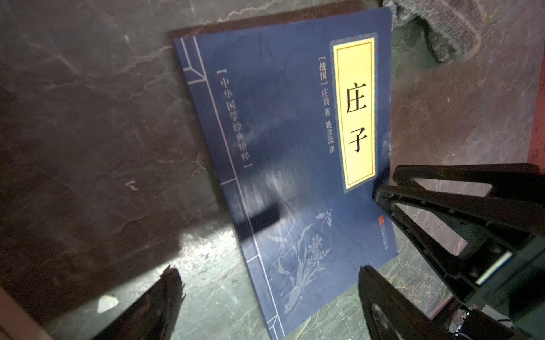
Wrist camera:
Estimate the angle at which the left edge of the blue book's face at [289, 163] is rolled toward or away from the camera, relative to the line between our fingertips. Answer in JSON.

{"direction": "toward", "degrees": 24}

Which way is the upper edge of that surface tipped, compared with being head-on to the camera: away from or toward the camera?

Toward.

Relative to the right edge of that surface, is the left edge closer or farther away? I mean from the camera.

Closer.

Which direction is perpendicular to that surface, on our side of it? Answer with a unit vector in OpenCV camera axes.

x=0.41, y=0.17, z=-0.90

